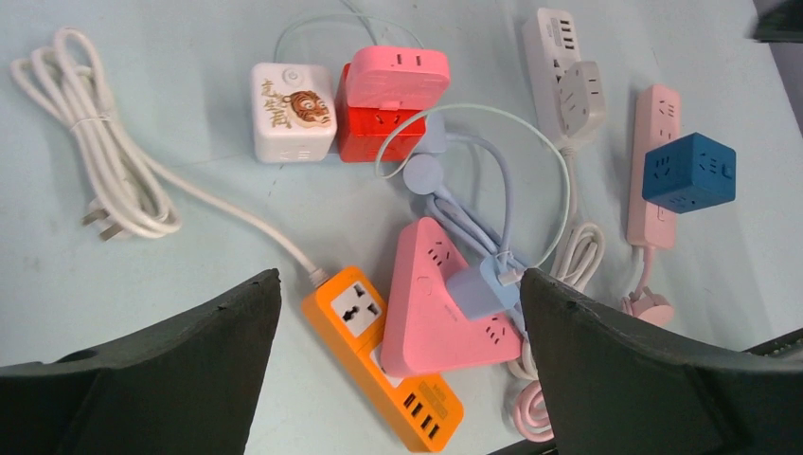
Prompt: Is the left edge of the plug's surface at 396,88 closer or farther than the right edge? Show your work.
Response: Normal (right, down, forward): (0.10, 0.98, -0.16)
Result: Closer

